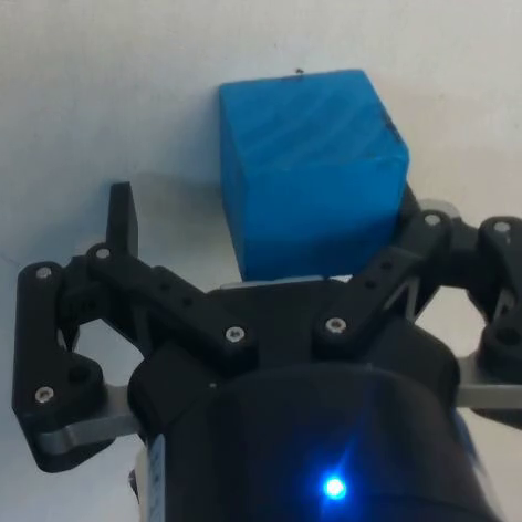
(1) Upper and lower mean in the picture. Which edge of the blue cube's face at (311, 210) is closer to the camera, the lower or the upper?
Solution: The upper edge
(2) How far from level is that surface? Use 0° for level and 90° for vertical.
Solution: 5°
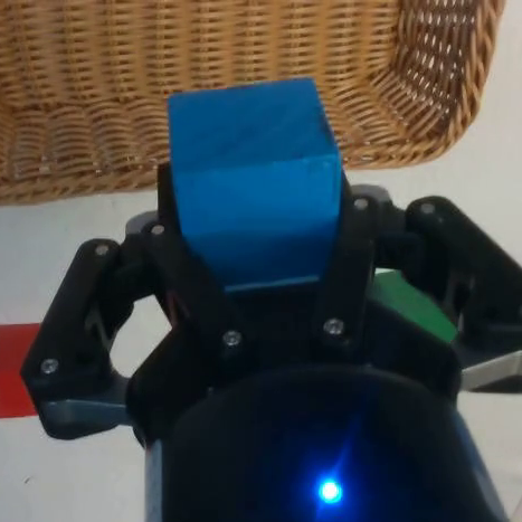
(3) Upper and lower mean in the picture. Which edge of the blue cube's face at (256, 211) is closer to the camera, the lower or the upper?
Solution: The upper edge
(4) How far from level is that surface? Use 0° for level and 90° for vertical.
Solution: 10°
